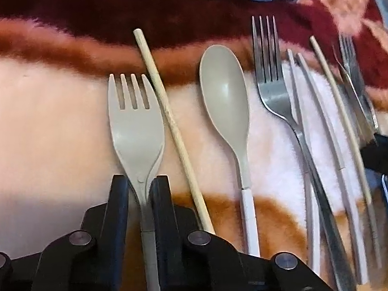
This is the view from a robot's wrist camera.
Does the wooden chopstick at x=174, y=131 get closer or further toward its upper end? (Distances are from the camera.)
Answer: Further.
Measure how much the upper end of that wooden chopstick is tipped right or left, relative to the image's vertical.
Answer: Left by 19 deg.
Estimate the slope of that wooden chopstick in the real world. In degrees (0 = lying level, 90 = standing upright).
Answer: 1 deg.
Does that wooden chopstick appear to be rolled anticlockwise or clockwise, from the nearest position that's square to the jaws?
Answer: Anticlockwise.
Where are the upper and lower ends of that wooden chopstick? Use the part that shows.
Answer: x=137, y=28 and x=210, y=234
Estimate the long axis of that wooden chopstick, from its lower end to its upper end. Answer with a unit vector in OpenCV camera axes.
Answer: (-0.34, -0.93, 0.11)
